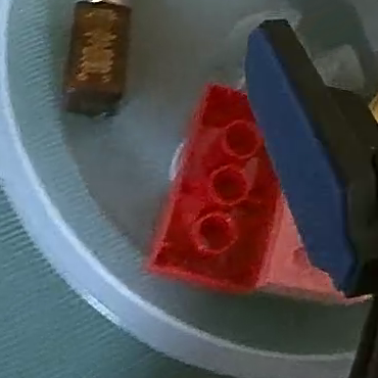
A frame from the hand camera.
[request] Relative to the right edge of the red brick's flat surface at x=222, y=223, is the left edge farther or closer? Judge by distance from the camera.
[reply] Closer.
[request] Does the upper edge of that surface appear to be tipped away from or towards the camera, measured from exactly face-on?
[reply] Away from the camera.
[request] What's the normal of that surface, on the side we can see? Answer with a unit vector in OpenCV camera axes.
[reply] x=0.10, y=-0.28, z=-0.95
